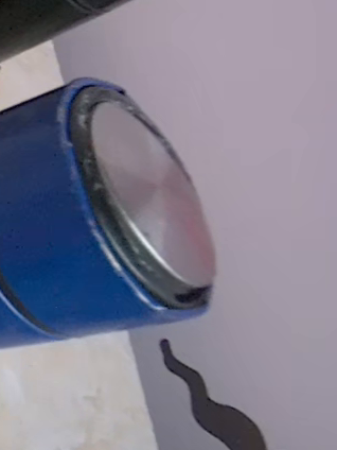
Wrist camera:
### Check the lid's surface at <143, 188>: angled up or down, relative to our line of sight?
Up

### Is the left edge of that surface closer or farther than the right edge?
Closer

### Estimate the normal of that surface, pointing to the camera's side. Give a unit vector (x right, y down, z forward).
x=0.87, y=-0.34, z=-0.35

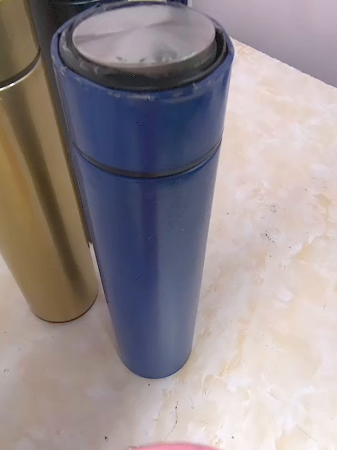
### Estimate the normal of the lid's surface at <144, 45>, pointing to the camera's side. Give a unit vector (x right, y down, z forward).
x=-0.01, y=-0.67, z=-0.74

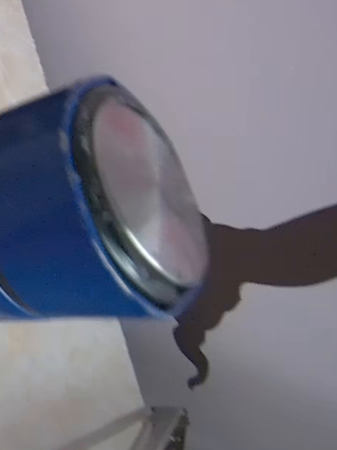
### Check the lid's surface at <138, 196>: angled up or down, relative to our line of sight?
Up

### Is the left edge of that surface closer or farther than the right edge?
Closer

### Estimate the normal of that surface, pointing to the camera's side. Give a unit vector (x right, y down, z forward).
x=0.90, y=-0.24, z=-0.37

